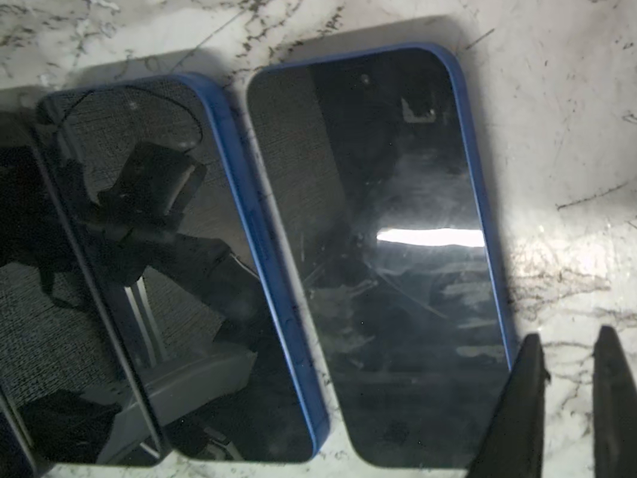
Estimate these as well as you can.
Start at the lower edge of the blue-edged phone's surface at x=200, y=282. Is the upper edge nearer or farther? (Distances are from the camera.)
Nearer
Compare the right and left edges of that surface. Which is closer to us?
The right edge
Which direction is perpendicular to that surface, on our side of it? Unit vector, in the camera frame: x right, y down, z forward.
(-0.58, 0.43, -0.69)
